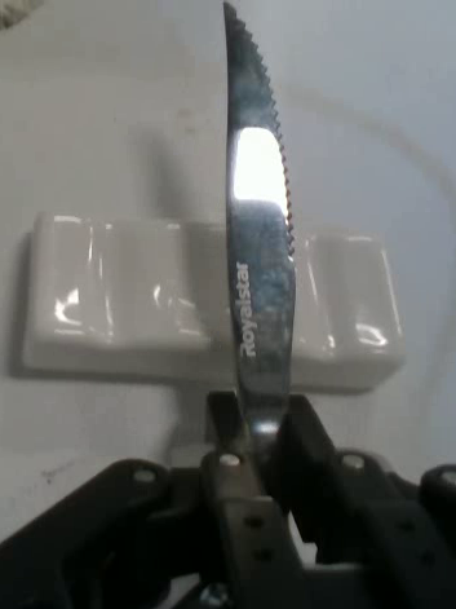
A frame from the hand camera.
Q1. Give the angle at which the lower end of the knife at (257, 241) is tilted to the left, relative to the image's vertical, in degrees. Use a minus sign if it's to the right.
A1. -3

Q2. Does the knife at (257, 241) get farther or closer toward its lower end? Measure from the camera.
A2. Closer.

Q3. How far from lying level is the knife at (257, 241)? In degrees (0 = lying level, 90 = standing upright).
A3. 10°.

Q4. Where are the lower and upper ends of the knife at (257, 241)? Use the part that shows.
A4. (268, 470) and (247, 0)

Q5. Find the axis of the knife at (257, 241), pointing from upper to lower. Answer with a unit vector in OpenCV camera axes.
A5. [0.04, 0.98, -0.19]

